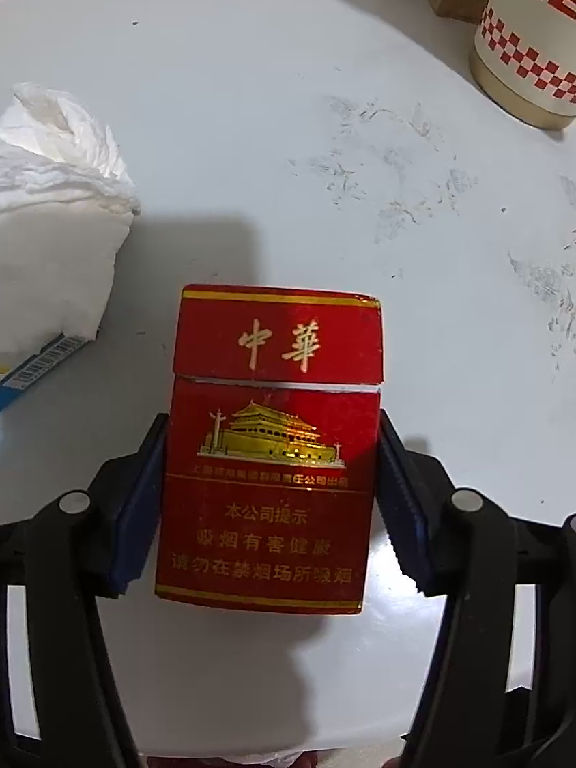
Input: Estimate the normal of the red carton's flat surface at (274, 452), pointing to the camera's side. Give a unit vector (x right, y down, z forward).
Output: [0.03, -0.12, -0.99]
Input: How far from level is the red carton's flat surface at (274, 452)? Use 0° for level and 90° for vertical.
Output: 0°
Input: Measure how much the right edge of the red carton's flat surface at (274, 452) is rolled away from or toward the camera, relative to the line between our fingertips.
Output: 1° toward
